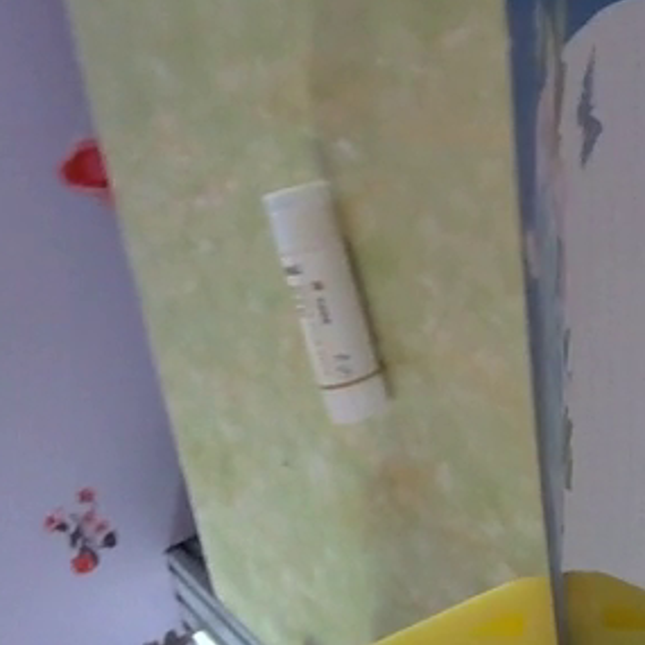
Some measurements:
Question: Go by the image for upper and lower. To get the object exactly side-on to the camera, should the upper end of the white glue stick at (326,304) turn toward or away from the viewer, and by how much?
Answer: turn it 6° away from the viewer

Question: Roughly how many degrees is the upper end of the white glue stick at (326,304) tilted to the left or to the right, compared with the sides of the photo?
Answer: 16° to the left

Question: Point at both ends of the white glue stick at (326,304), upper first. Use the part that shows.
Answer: (294,187) and (359,421)

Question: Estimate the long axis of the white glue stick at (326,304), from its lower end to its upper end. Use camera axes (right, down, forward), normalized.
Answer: x=-0.27, y=-0.96, z=-0.12

